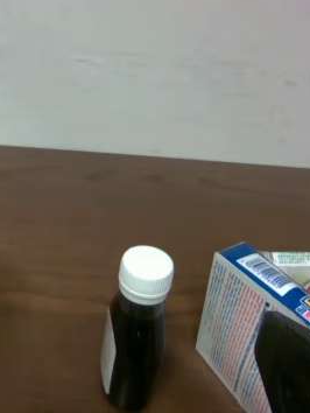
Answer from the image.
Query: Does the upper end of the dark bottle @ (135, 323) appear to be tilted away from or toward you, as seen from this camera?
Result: Toward
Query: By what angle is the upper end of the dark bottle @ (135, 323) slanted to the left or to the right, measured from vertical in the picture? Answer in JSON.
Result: {"direction": "right", "degrees": 8}
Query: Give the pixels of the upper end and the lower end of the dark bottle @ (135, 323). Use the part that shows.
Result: (146, 246) and (123, 409)
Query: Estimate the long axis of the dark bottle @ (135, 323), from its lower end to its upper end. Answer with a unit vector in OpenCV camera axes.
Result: (0.13, -0.91, -0.39)
